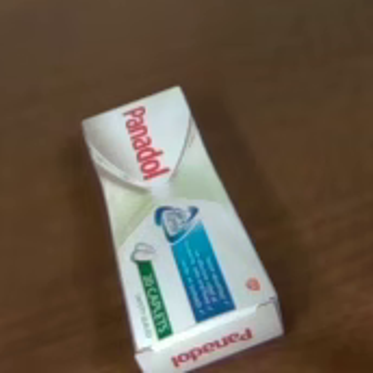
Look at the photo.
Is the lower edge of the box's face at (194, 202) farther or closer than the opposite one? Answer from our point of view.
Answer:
Closer
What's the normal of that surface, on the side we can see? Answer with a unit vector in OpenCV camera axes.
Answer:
[-0.28, -0.62, -0.73]
